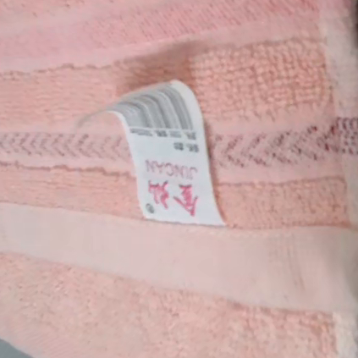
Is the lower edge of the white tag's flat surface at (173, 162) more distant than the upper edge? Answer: Yes
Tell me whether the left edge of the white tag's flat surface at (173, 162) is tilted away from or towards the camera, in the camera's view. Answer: Away from the camera
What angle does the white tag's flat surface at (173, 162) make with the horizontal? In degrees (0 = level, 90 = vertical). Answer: 8 degrees
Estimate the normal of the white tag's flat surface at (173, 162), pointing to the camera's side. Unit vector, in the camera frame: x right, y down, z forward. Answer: x=-0.62, y=0.42, z=-0.66
